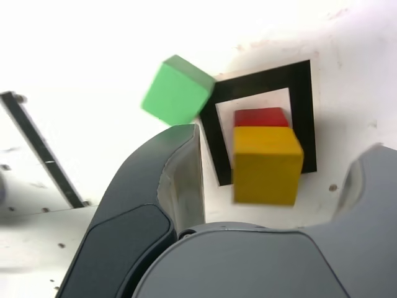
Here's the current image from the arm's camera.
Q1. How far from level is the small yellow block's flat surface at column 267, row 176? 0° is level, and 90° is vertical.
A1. 2 deg.

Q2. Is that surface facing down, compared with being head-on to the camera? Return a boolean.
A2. True

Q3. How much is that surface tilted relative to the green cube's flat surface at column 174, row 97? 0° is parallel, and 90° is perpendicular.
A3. 2 deg.

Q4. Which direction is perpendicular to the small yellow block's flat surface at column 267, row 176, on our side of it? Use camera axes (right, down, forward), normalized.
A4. (-0.12, 0.44, -0.89)

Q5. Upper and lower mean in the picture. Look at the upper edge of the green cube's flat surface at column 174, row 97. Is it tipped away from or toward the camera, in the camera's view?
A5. Toward the camera.

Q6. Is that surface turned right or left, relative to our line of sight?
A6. Left.

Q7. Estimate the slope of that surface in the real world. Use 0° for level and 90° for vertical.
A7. 2 deg.

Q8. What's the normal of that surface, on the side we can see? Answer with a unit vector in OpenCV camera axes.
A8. (-0.10, 0.47, -0.88)

